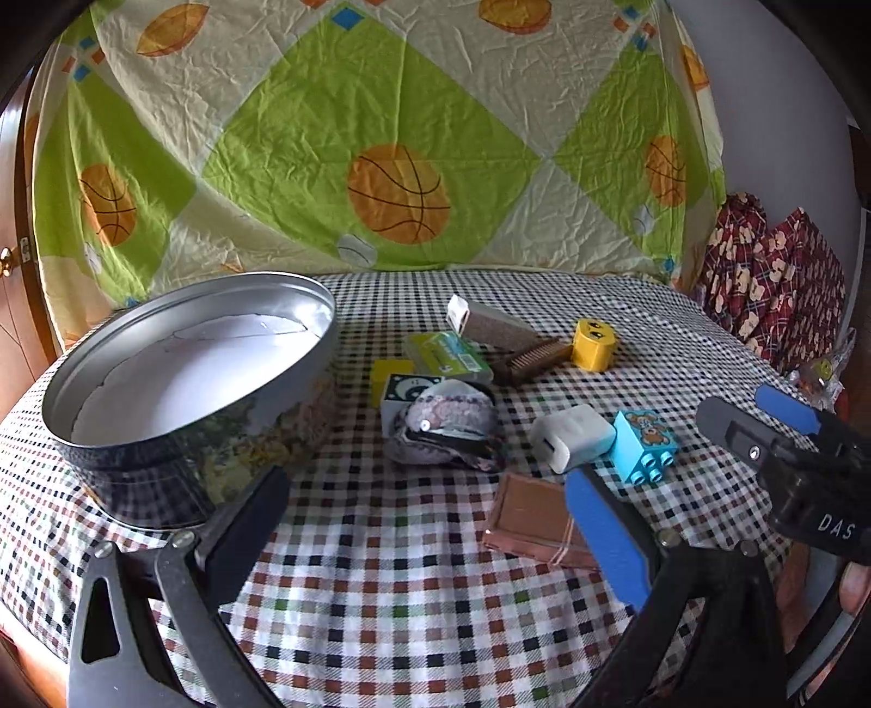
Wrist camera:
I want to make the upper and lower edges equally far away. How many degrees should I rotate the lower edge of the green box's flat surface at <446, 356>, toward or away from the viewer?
turn it away from the viewer by 61 degrees

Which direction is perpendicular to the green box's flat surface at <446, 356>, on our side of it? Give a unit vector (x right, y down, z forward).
(0.05, -0.88, -0.48)

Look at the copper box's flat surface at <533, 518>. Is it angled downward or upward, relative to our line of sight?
upward

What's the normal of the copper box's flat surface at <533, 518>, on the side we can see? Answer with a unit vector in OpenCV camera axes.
(0.04, -0.87, -0.50)

